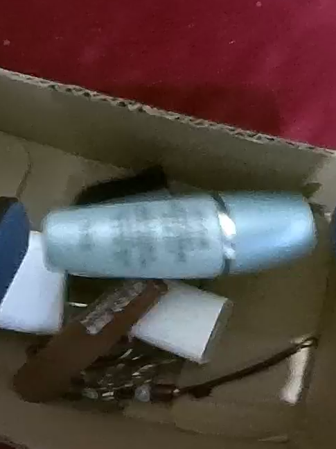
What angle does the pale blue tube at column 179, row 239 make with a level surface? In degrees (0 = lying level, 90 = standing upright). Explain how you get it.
Ends: right column 315, row 224; left column 43, row 243
Axis, left to right (right, down, forward): [1.00, -0.07, -0.03]
Up: [-0.03, -0.19, -0.98]
Result: 1°
